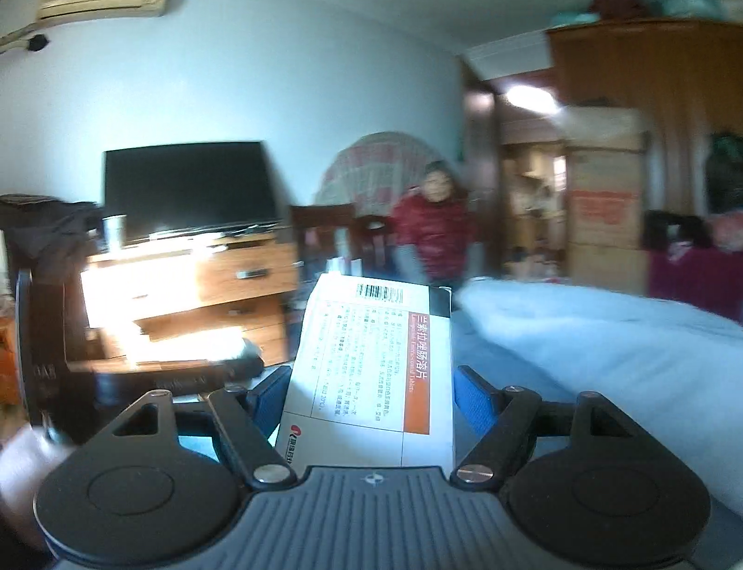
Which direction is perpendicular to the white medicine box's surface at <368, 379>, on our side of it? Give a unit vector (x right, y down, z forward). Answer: (0.05, -0.67, -0.74)
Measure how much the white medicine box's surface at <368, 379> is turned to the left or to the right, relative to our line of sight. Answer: to the right by 3 degrees
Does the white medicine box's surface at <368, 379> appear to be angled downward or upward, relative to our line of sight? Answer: upward
